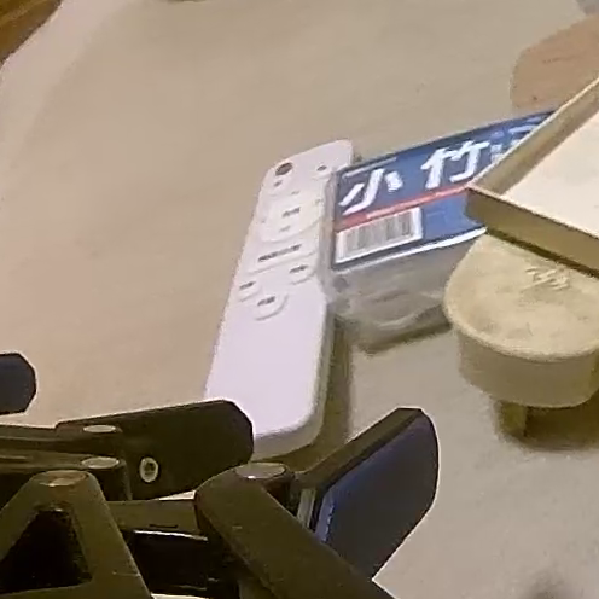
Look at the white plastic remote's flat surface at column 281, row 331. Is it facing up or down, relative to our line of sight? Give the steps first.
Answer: Normal (right, down, forward): [-0.46, -0.70, -0.55]
Result: up
